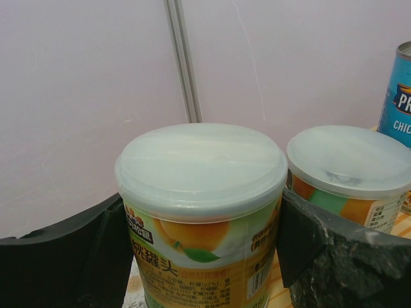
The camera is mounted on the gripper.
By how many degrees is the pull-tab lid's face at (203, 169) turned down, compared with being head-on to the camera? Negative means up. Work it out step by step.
Normal (right, down, forward): [-0.03, -0.86, -0.50]
Result: -56
